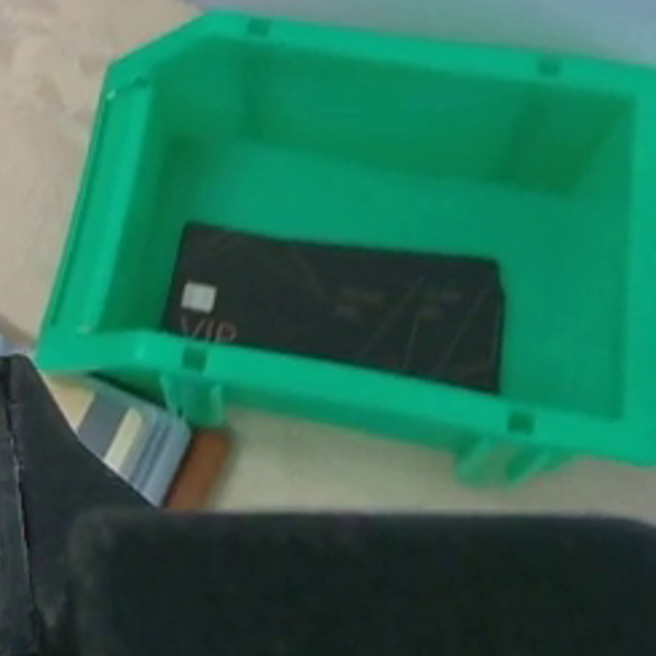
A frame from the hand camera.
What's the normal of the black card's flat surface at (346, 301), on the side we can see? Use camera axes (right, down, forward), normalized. (0.09, -0.29, -0.95)
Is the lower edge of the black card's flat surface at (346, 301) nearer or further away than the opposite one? nearer
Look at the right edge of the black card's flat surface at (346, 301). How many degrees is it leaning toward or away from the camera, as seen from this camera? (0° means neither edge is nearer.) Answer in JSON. {"direction": "away", "degrees": 6}
